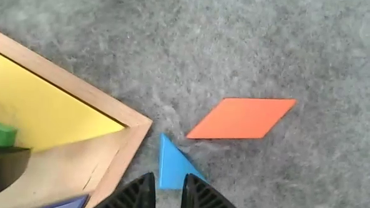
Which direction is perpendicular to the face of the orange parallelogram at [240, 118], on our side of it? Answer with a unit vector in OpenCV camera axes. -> (0.16, -0.08, -0.98)
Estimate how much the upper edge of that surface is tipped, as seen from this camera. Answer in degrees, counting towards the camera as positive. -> -2
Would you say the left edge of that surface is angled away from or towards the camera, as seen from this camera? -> towards
